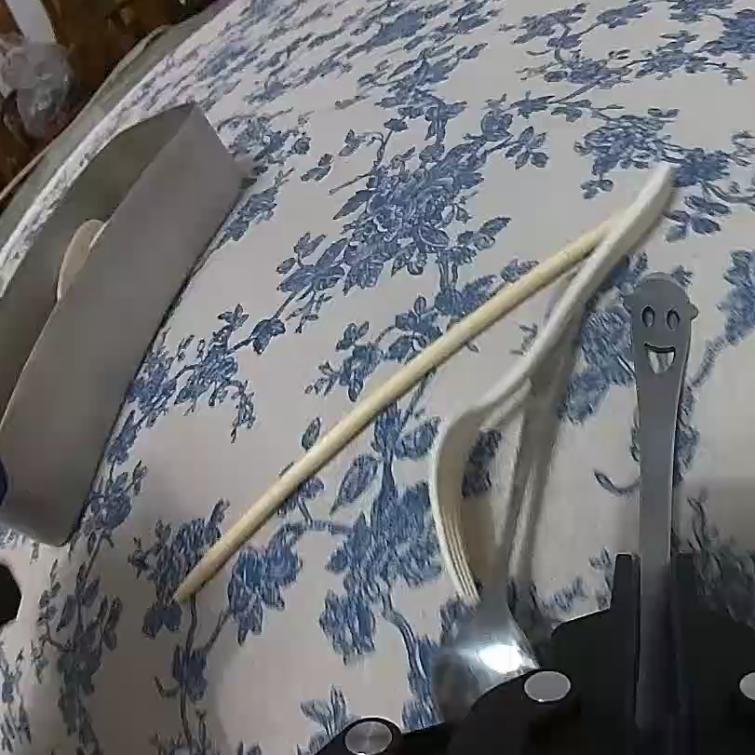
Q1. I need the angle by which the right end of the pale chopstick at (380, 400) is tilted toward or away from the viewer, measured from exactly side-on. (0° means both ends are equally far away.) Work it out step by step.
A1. Ends: right (612, 226); left (176, 599)
Axis, left to right (right, down, forward): (0.78, -0.62, -0.05)
Result: Toward the viewer by 5°

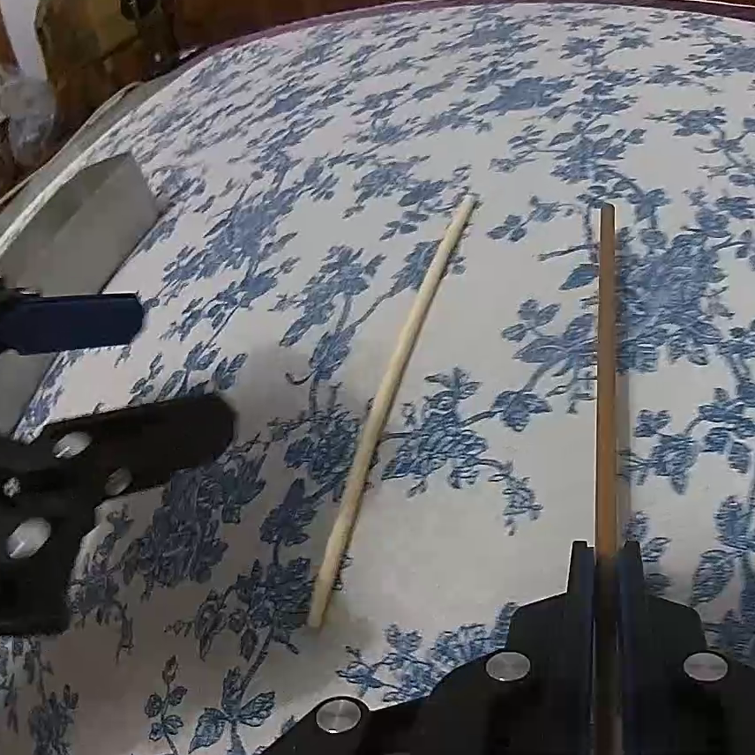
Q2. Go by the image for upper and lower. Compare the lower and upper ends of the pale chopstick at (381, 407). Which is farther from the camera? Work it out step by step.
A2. Ends: lower (316, 629); upper (471, 194)
Axis, upper to lower (right, down, forward): (-0.32, 0.80, -0.51)
Result: The upper end

